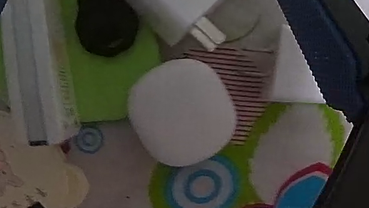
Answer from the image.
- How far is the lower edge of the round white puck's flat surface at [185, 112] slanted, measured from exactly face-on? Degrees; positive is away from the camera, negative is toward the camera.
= 11
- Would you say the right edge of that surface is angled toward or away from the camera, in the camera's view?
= Away from the camera.
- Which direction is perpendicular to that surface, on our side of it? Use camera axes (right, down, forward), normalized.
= [0.19, 0.16, -0.97]
